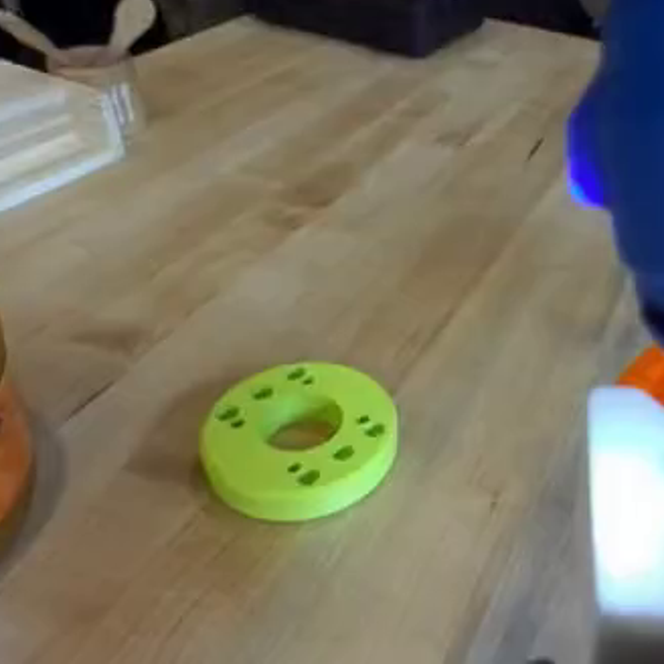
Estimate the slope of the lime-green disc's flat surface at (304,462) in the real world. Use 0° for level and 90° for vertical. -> 1°.
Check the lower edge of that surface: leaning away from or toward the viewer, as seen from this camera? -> Toward the viewer.
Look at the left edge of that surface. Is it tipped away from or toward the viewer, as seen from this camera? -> Away from the viewer.
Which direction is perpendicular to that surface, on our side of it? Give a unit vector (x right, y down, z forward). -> [-0.09, -0.78, -0.62]
